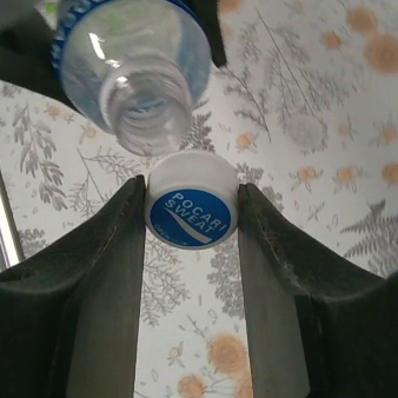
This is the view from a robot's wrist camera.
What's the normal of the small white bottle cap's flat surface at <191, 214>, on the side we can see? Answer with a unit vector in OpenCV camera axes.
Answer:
[-0.04, 0.63, -0.78]
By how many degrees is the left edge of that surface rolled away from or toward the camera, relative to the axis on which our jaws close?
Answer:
2 degrees away.
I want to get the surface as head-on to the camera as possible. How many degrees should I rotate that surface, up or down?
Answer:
Turn it 41 degrees up.
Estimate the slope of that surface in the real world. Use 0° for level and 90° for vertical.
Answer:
46 degrees.
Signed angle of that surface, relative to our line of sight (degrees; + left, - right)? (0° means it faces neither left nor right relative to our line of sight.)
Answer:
4
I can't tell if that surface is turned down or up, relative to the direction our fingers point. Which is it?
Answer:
Up.
